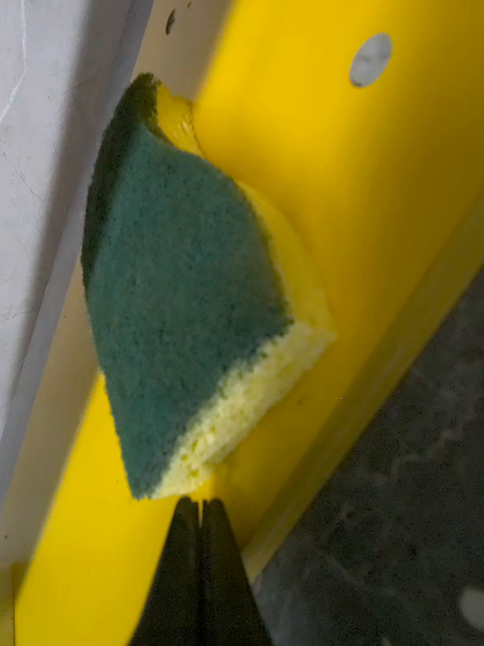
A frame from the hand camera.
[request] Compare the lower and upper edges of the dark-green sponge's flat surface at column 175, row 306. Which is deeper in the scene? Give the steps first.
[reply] Normal (right, down, forward): [-0.67, -0.08, -0.74]
Result: Upper.
